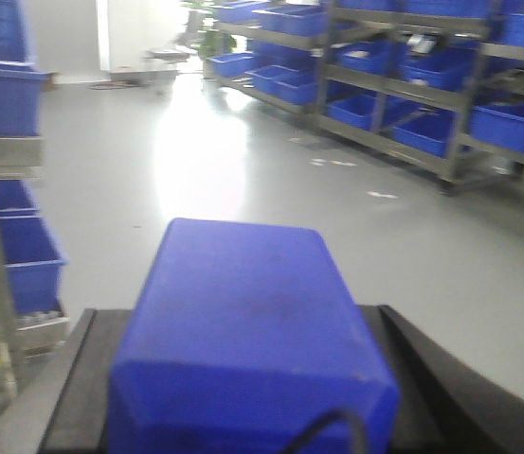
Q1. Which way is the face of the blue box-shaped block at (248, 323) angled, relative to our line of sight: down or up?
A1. up

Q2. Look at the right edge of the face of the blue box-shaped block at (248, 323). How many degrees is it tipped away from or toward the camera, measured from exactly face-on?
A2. 7 degrees away

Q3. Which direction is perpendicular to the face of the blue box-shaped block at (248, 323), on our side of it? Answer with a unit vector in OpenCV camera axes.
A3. x=0.08, y=-0.91, z=-0.41

